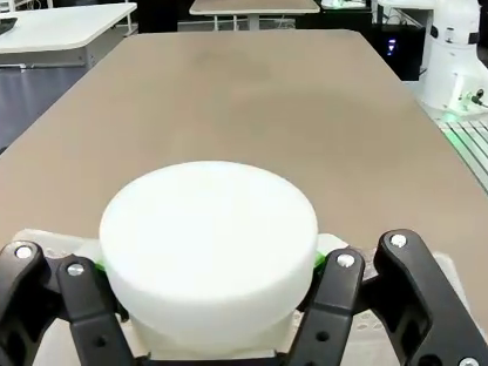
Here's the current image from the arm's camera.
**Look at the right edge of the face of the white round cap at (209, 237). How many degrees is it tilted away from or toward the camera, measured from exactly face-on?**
4 degrees toward the camera

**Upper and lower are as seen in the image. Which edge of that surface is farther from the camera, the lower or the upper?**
the upper edge

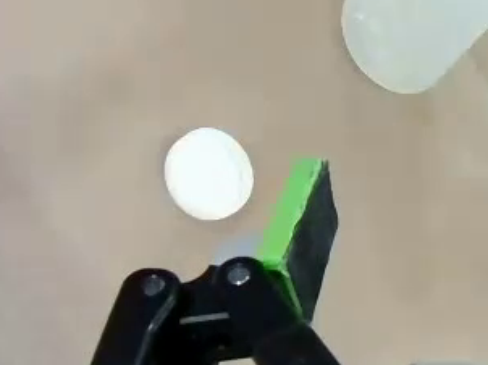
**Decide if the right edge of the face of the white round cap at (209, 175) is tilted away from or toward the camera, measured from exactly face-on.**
away from the camera

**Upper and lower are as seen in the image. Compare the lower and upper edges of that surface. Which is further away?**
the upper edge

